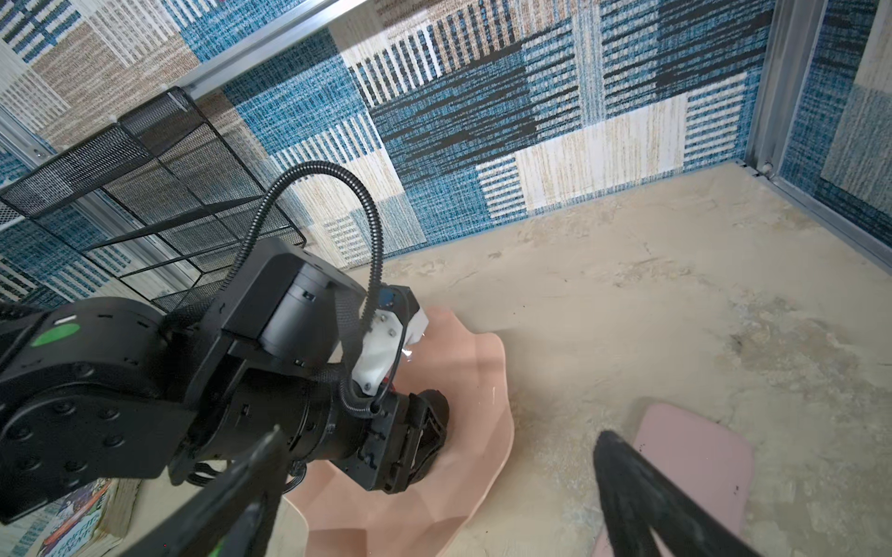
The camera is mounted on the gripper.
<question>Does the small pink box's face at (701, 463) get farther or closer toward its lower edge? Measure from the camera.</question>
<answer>Closer</answer>
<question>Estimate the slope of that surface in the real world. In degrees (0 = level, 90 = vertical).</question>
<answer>1°</answer>
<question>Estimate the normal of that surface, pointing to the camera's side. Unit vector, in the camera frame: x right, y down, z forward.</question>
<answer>[-0.34, -0.73, -0.60]</answer>
